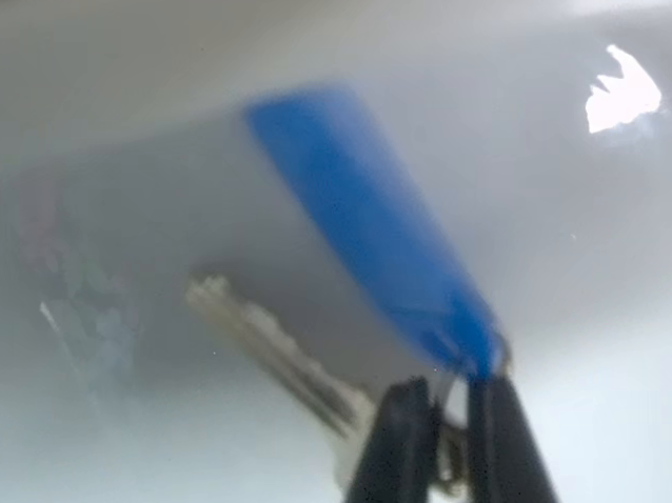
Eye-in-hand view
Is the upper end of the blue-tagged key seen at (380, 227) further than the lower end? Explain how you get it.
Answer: Ends: upper (281, 81); lower (485, 382)
Axis, lower to upper (right, down, forward): (-0.57, -0.73, -0.37)
Result: No.
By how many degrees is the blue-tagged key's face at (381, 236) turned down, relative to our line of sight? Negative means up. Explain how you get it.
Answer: Normal (right, down, forward): (-0.09, 0.50, -0.86)
Result: 29
